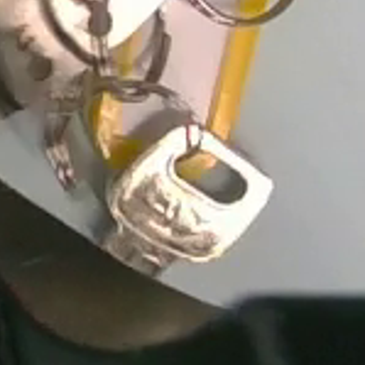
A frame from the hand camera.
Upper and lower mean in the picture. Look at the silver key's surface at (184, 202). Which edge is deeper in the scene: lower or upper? the lower edge
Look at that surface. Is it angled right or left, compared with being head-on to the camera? right
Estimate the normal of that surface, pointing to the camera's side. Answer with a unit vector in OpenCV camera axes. [0.30, 0.34, -0.89]
